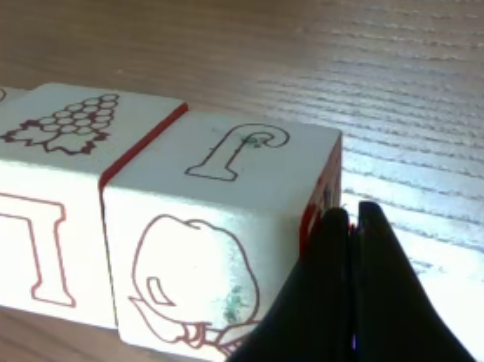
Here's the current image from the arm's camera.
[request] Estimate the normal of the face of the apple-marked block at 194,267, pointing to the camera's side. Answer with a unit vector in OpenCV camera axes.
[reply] (-0.33, 0.49, -0.81)
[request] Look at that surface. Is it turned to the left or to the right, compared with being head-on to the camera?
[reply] Left
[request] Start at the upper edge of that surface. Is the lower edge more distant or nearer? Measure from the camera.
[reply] More distant
